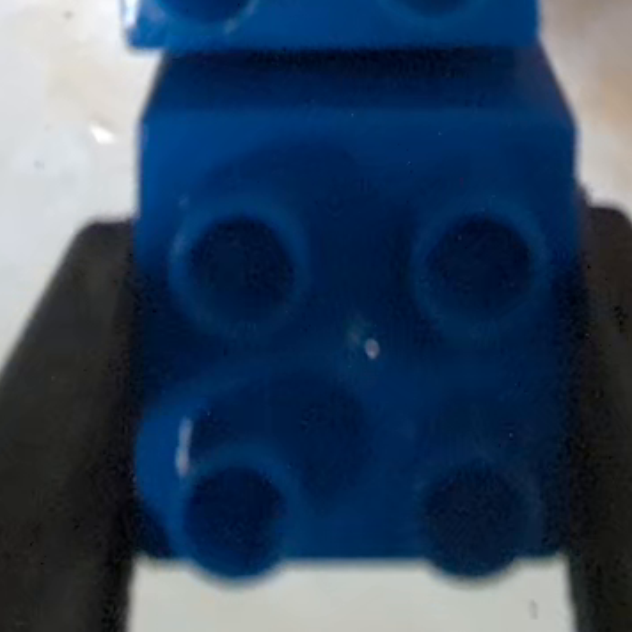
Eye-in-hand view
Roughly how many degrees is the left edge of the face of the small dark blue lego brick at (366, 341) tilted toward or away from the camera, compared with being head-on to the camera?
2 degrees toward
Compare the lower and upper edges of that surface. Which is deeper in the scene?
lower
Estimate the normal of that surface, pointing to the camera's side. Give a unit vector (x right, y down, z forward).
[0.00, 0.45, -0.89]
